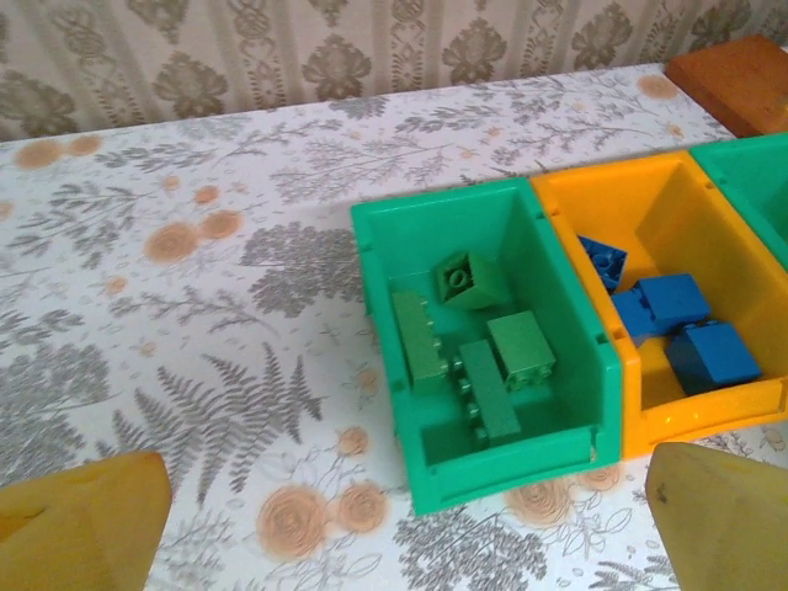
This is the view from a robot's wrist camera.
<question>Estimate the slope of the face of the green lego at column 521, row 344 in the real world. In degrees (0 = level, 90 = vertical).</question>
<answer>1°</answer>
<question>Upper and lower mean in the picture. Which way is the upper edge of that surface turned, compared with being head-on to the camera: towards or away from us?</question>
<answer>away</answer>
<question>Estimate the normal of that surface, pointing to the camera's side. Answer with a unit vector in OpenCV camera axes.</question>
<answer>(-0.02, -0.51, -0.86)</answer>
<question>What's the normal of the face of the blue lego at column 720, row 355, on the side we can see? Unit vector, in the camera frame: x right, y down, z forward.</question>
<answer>(-0.07, -0.53, -0.85)</answer>
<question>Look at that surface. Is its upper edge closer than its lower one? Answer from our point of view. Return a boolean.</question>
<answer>false</answer>
